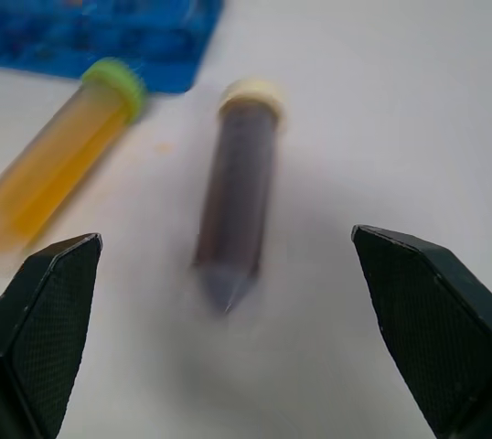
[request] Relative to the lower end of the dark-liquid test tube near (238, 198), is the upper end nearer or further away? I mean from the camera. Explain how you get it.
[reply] Ends: upper (257, 80); lower (220, 311)
Axis, lower to upper (right, down, forward): (0.12, -0.86, 0.50)
Result: Further away.
